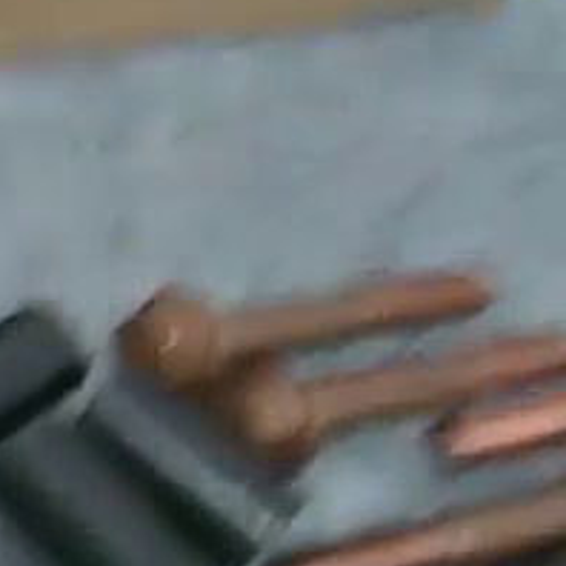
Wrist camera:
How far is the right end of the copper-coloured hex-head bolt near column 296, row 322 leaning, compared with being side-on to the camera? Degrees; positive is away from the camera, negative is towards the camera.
45
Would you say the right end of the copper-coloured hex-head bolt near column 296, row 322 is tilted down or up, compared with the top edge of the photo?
up
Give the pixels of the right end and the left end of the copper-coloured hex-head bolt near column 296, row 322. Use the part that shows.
column 491, row 287 and column 120, row 353
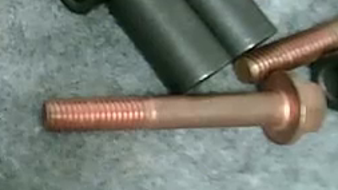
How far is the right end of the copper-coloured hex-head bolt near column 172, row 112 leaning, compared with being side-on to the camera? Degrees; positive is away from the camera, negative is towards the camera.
25
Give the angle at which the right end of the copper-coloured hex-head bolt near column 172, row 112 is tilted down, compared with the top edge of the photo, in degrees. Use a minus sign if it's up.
-2
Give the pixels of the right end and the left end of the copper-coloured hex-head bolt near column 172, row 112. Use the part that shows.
column 325, row 108 and column 43, row 116
